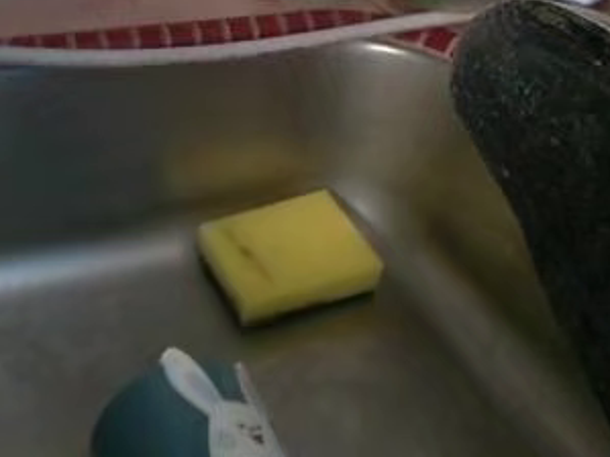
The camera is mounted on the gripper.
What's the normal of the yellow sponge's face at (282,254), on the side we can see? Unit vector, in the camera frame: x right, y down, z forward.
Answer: (0.16, -0.62, -0.77)
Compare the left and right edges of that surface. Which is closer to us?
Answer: Left.
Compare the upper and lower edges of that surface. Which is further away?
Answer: Upper.
